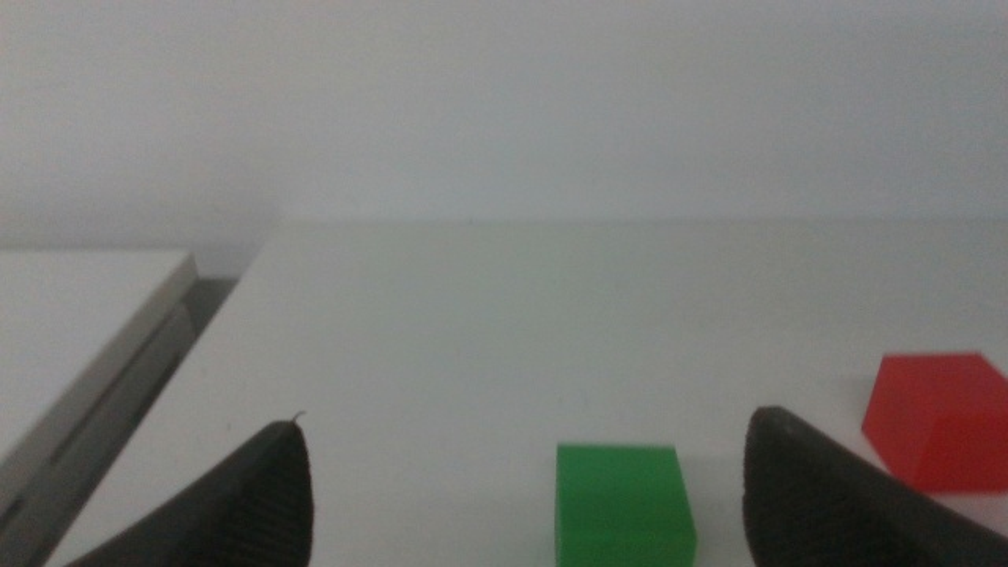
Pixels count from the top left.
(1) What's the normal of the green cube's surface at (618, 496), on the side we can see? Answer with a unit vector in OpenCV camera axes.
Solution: (0.01, -0.87, -0.50)
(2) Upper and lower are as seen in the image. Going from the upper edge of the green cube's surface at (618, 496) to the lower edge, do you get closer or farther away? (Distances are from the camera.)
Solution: closer
